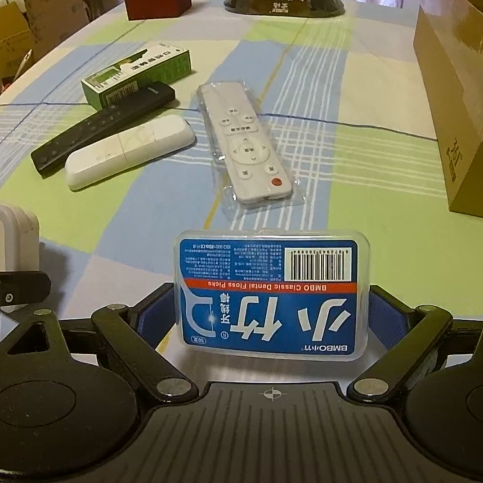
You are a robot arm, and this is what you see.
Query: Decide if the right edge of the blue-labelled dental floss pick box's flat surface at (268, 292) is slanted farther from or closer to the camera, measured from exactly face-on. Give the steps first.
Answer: Normal (right, down, forward): [-0.25, 0.00, -0.97]
Result: closer to the camera
